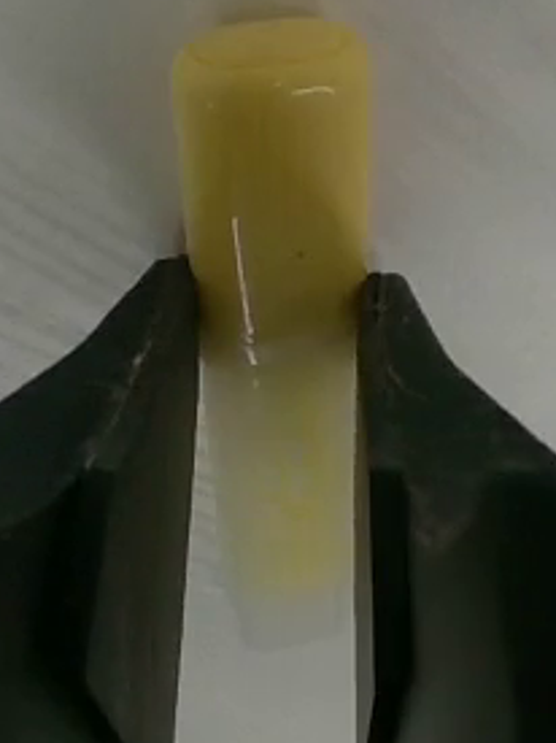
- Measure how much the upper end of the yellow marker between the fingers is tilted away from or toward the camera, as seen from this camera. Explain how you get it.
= Ends: upper [266, 20]; lower [290, 634]
Axis, lower to upper (right, down, forward): (-0.03, -0.70, -0.71)
Result: 47° toward
